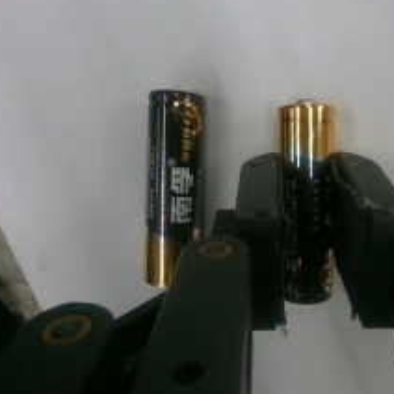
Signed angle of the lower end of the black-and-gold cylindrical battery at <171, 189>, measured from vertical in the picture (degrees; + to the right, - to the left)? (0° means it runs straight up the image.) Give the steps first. Ends: lower <165, 287>; upper <178, 91>
Result: -4
